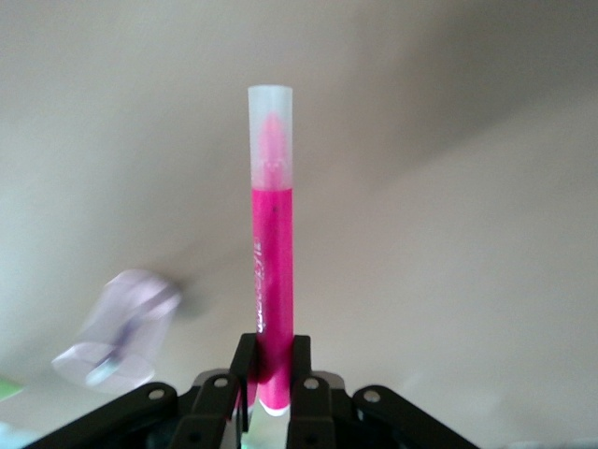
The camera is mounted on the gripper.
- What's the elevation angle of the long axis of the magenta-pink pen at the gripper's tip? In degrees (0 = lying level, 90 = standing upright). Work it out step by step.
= Ends: upper column 270, row 85; lower column 275, row 415
Axis, lower to upper (right, down, forward): (0.00, -0.98, -0.19)
Up: (-0.13, 0.69, -0.71)
Result: 33 degrees
